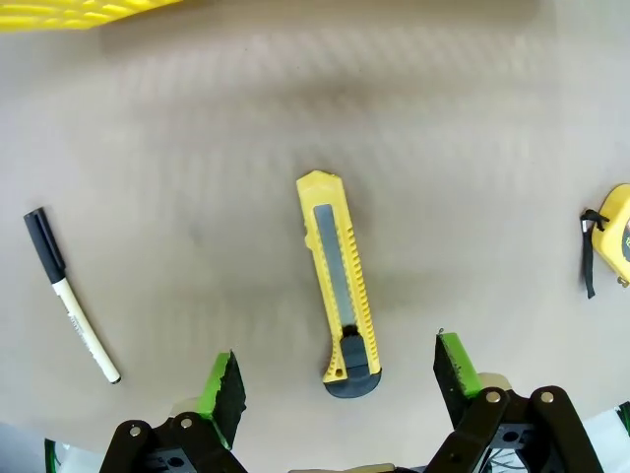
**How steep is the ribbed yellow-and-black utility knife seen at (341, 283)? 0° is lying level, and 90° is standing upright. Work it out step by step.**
Ends: upper (320, 169); lower (360, 397)
Axis, lower to upper (right, down, forward): [-0.18, -0.94, -0.29]
Up: [-0.01, 0.32, -0.95]
Result: 1°

